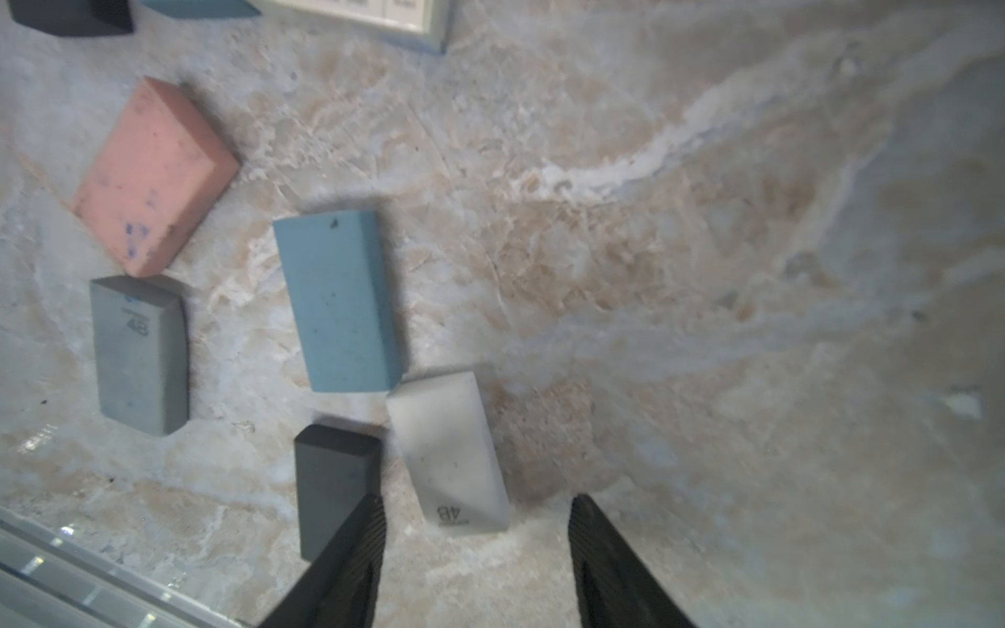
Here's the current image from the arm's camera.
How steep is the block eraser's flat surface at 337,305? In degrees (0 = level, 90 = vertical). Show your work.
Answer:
Normal (right, down, forward): x=-0.12, y=0.29, z=-0.95
Up: x=-0.12, y=0.28, z=-0.95
Result: 0°
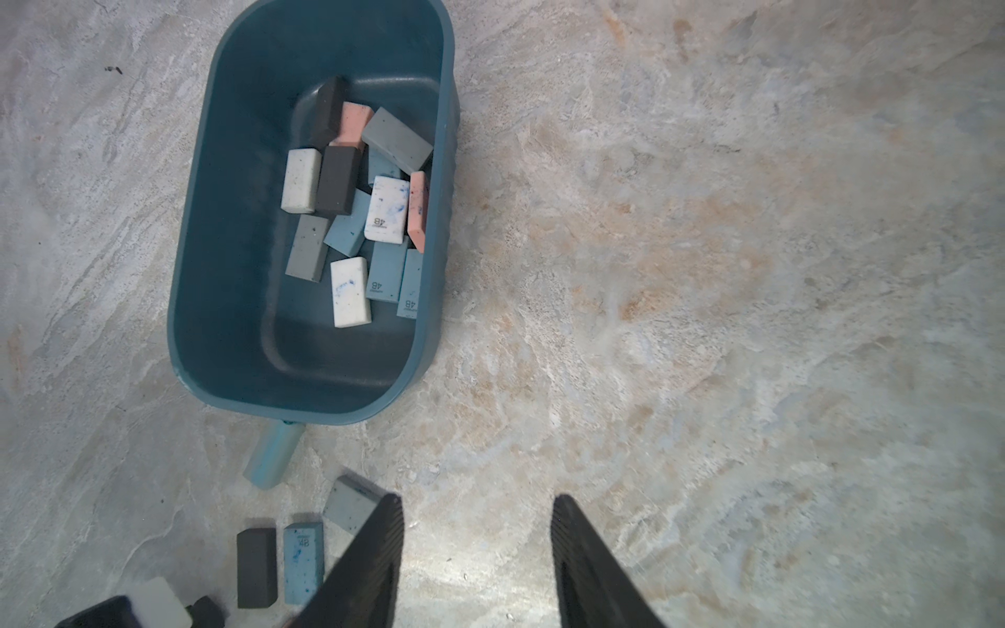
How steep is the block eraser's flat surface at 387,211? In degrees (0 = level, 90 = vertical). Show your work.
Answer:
Normal (right, down, forward): x=0.23, y=-0.36, z=-0.90
Up: x=-0.13, y=-0.13, z=-0.98
Result: 25°
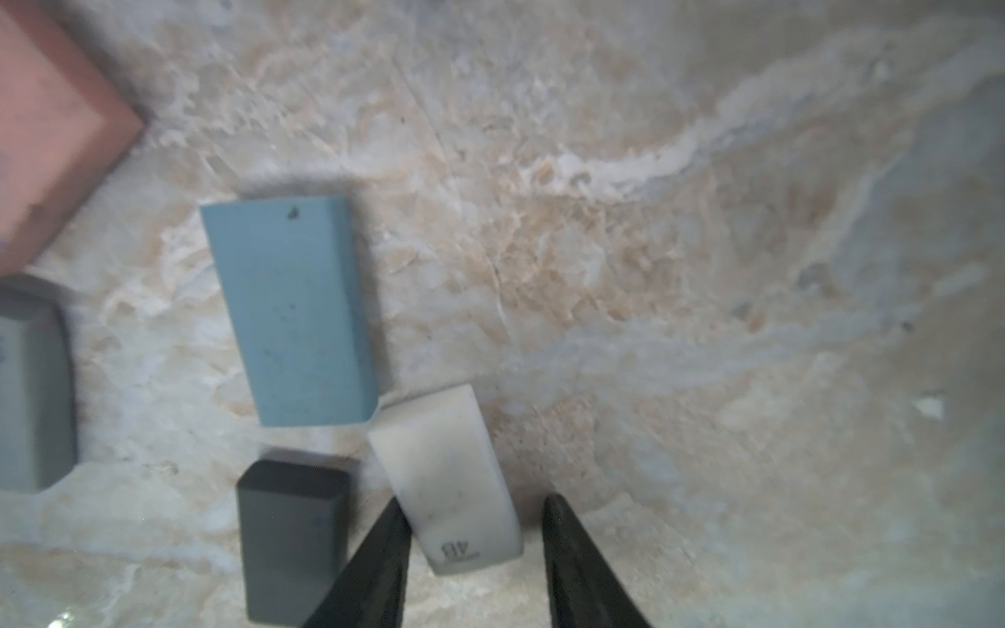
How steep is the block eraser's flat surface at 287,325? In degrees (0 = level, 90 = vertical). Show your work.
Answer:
Normal (right, down, forward): x=0.05, y=0.33, z=-0.94
Up: x=0.05, y=0.32, z=-0.94
Result: 0°
